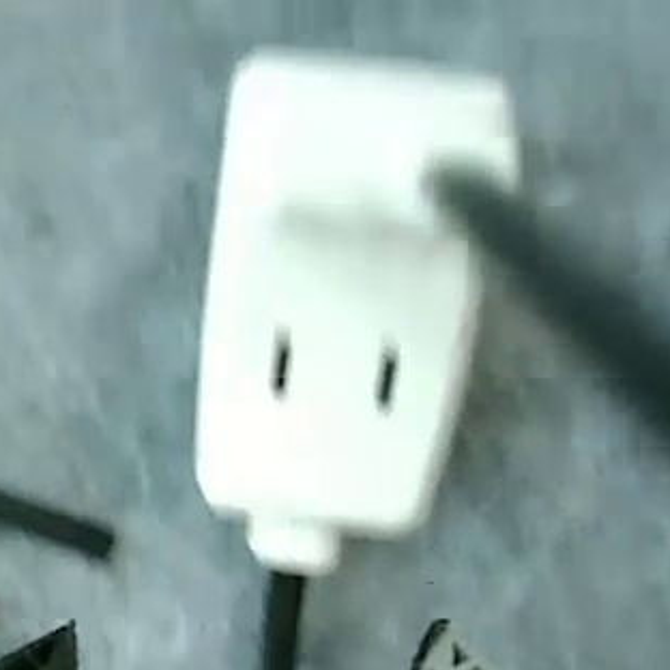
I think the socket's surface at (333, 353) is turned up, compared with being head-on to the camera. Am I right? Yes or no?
No.
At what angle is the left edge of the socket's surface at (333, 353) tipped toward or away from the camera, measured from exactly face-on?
Toward by 3°.
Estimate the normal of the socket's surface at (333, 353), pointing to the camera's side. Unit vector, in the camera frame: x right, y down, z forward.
(0.04, 0.20, -0.98)
